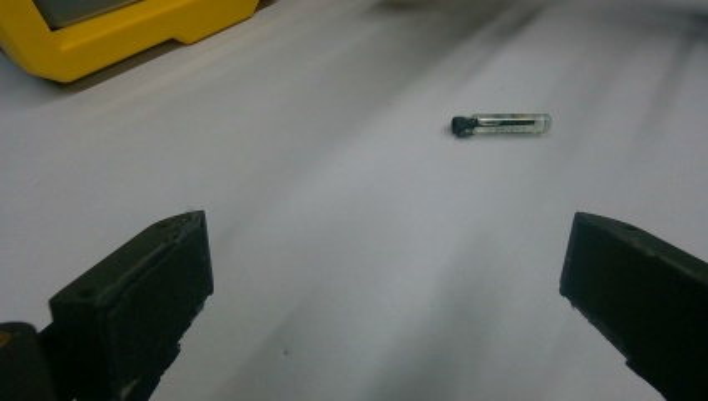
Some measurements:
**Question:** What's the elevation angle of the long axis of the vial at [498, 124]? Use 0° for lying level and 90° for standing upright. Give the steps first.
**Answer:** Ends: left [451, 125]; right [550, 122]
Axis, right to left (right, down, forward): (-0.99, 0.06, -0.10)
Up: (0.08, -0.58, -0.81)
Result: 2 degrees

